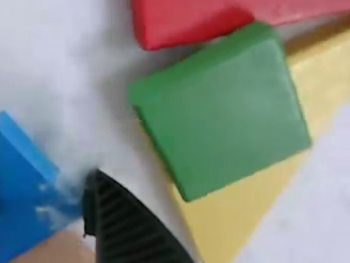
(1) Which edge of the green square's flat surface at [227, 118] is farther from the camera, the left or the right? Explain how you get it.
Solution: Normal (right, down, forward): x=0.28, y=0.51, z=-0.82
Result: right
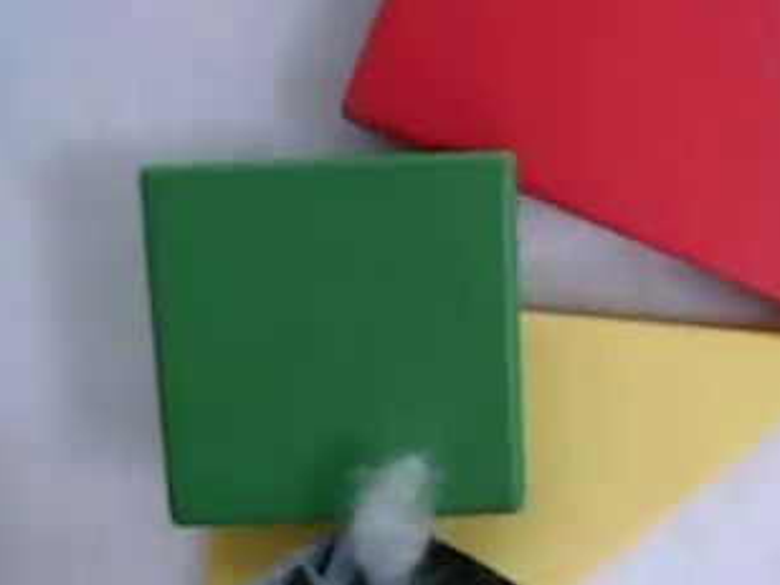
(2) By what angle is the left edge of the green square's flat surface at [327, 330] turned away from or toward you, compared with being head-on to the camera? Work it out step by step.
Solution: Normal (right, down, forward): x=-0.03, y=0.11, z=-0.99
Result: 5 degrees away
